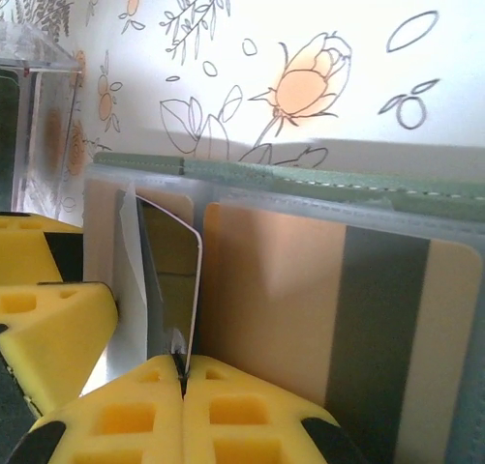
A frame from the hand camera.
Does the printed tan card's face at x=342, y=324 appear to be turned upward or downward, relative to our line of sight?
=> down
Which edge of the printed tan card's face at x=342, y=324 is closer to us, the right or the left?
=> right
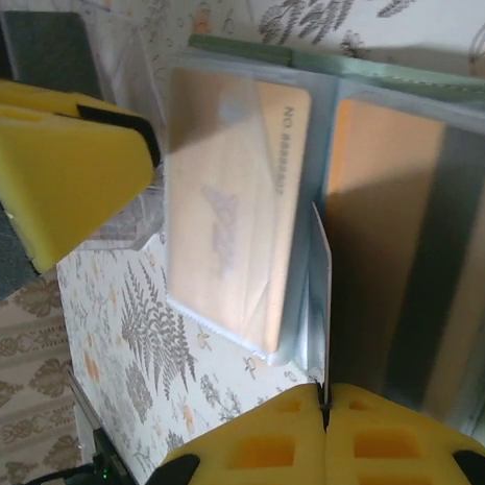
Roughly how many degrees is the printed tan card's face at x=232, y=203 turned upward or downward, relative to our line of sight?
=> down by 12 degrees
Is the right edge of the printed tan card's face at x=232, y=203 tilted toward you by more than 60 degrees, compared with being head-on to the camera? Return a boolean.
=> false
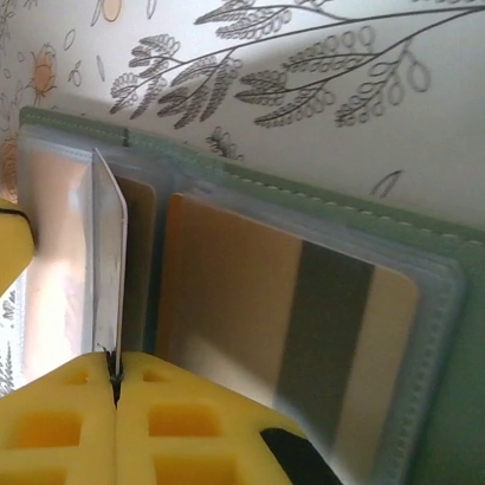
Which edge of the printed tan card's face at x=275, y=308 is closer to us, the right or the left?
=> right
